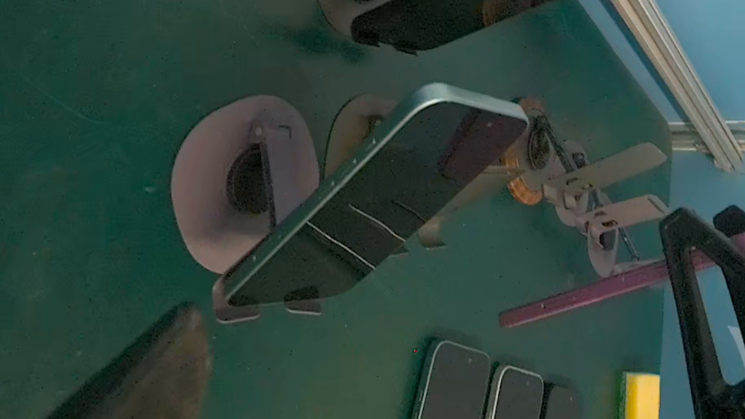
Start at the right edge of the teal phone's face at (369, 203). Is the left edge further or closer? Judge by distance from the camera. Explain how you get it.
Normal (right, down, forward): [0.27, 0.85, -0.44]
Result: Closer.
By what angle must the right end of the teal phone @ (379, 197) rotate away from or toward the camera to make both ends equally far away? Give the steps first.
Ends: right (505, 86); left (226, 332)
Axis, left to right (right, down, forward): [0.65, -0.50, -0.57]
Result: Turn it 37 degrees away from the camera.
